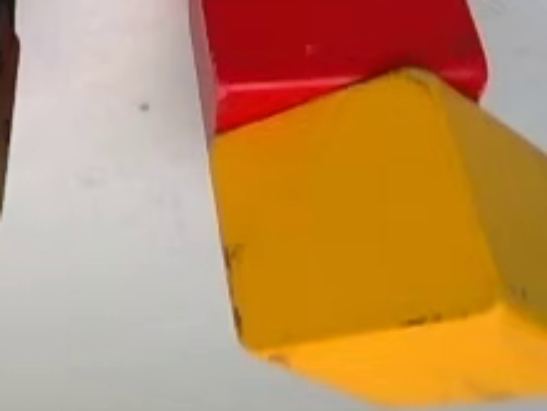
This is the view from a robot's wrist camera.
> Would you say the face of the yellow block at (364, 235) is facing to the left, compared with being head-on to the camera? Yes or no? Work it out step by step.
Normal (right, down, forward): x=-0.48, y=-0.28, z=-0.83
Result: yes
